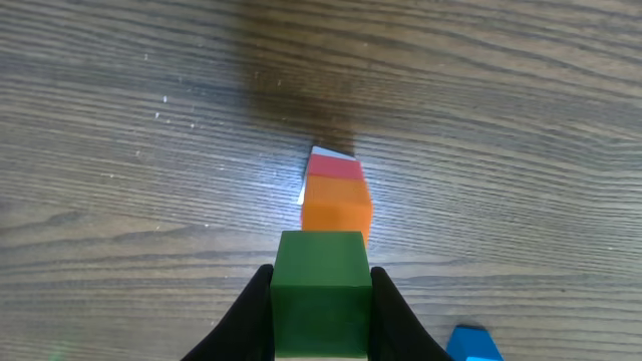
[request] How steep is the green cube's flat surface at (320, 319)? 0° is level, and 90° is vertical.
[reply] 9°
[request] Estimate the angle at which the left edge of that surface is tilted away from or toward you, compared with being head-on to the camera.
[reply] 1° away
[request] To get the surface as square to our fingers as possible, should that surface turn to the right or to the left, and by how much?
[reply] 0°
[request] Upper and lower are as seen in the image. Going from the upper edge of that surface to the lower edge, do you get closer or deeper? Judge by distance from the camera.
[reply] deeper
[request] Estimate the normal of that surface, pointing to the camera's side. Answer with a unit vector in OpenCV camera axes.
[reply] [-0.01, 0.21, -0.98]
